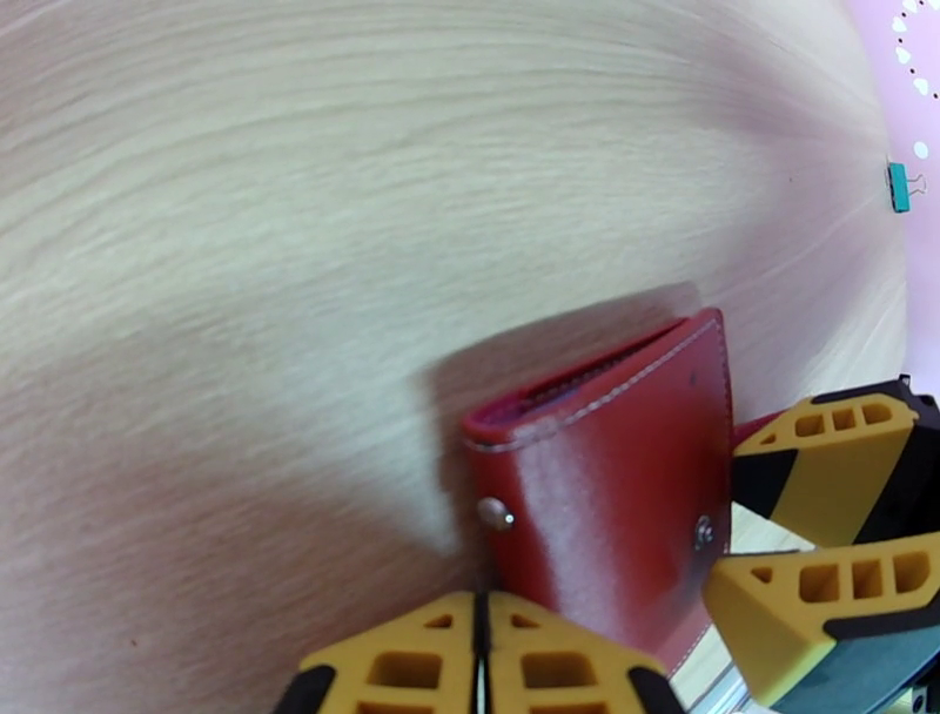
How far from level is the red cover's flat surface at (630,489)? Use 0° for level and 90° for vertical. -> 5°
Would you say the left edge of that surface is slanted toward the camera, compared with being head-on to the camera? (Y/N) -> Y
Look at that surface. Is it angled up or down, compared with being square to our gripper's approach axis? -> Up
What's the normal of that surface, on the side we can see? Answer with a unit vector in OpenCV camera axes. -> [0.54, 0.03, -0.84]
